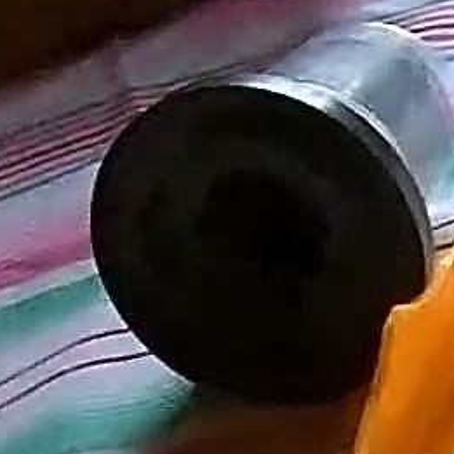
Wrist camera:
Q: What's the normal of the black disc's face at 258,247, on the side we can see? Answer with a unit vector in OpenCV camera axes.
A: (-0.41, 0.36, -0.84)
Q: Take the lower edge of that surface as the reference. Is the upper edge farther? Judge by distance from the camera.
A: nope
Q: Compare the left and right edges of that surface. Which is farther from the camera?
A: left
